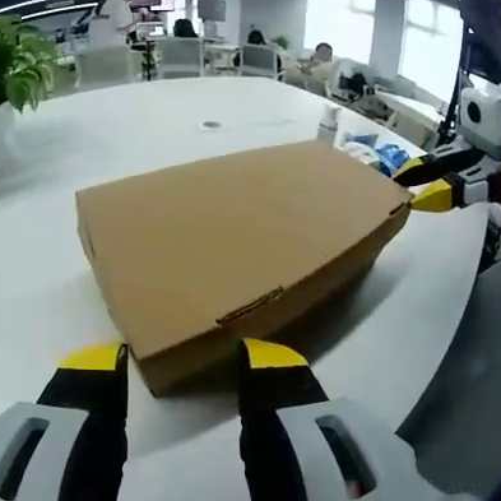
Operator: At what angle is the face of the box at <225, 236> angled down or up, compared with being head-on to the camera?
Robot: up by 49 degrees
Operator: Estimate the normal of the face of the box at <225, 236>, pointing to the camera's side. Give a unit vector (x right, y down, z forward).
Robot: (0.15, -0.71, -0.69)
